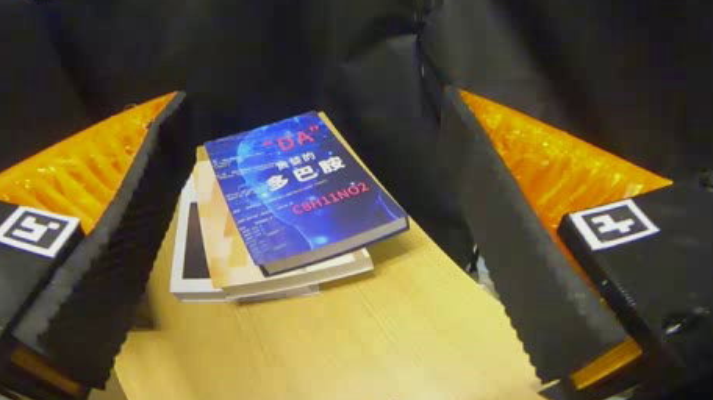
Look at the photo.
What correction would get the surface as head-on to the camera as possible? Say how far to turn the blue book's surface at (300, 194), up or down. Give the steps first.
Normal (right, down, forward): [-0.20, -0.60, -0.78]
Result: turn it down by 40 degrees
